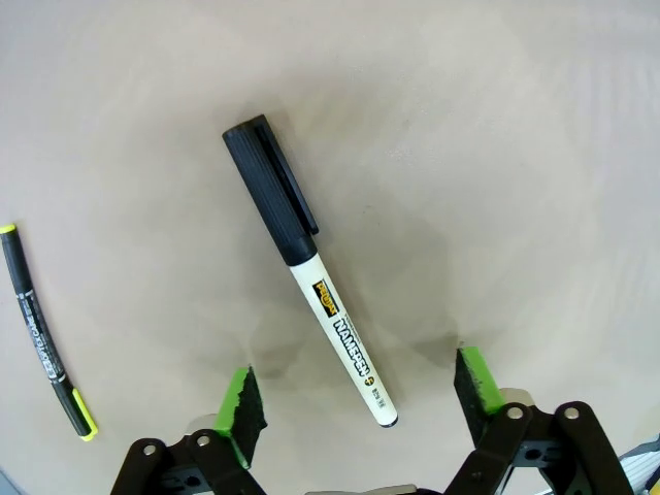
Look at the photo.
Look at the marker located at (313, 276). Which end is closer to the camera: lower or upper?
The upper end.

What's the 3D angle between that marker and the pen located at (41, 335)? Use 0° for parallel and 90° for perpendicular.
21°.

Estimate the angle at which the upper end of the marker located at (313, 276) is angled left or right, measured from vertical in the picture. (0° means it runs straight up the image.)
26° left.

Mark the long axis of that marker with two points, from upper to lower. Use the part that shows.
(241, 123) and (388, 427)

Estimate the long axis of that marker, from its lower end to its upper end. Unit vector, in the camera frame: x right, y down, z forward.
x=-0.39, y=-0.87, z=-0.29

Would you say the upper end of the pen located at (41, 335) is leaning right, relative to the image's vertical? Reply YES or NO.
NO

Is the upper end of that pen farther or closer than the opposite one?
Closer.

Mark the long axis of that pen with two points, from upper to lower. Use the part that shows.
(7, 224) and (91, 439)

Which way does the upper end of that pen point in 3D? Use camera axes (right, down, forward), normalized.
x=-0.04, y=-0.94, z=-0.33

